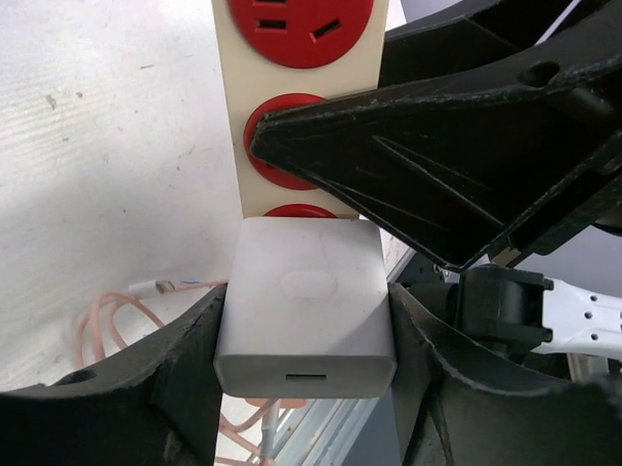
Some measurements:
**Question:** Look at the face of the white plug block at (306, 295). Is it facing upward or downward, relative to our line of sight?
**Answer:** up

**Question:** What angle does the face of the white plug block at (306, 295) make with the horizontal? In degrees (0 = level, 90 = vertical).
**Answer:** 55 deg

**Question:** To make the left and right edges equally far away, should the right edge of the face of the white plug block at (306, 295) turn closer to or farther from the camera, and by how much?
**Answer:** turn it closer to the camera by 1 deg

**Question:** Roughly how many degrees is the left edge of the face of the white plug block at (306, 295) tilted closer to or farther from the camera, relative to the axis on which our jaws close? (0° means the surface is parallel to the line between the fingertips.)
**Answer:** closer by 3 deg

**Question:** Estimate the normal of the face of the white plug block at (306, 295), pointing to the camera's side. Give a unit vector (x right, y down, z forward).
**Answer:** x=0.02, y=-0.64, z=-0.77

